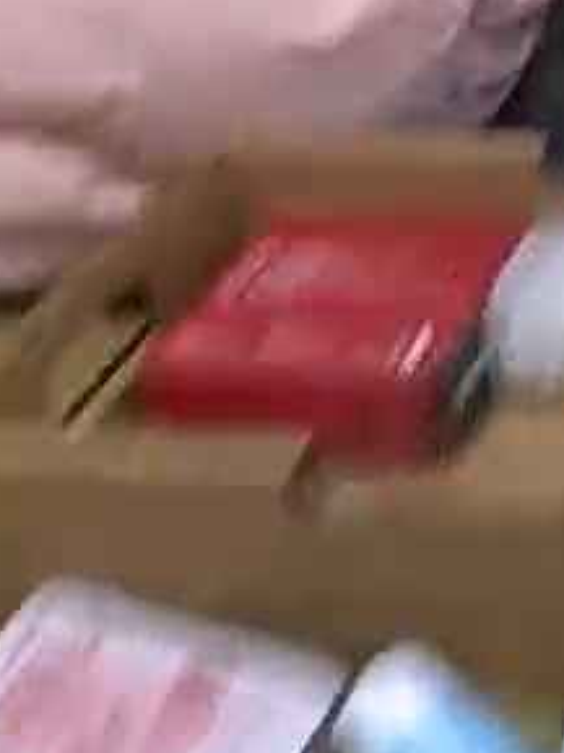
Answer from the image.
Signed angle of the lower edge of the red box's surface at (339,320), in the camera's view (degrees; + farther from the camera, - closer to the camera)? -61
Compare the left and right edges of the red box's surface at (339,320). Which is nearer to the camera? right
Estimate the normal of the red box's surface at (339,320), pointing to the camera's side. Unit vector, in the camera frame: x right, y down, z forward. [-0.19, -0.84, -0.50]
